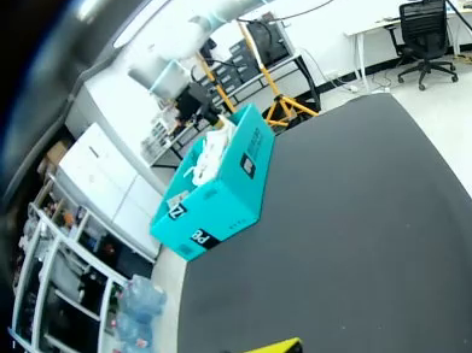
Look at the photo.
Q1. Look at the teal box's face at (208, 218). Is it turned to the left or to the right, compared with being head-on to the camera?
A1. Left.

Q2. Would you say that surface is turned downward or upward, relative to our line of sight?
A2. Down.

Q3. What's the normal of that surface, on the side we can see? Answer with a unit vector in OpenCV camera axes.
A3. [-0.15, 0.60, -0.79]

